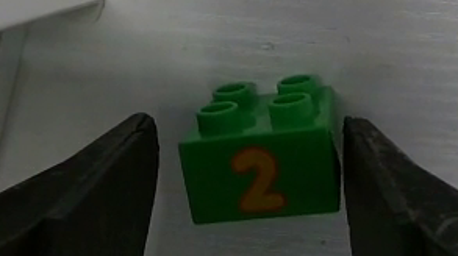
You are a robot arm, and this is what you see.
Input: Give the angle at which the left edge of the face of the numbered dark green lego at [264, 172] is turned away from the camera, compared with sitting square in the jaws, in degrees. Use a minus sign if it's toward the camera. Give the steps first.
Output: Normal (right, down, forward): [-0.14, 0.42, -0.90]
Line between the fingertips: [1.00, 0.01, -0.08]
Result: 4
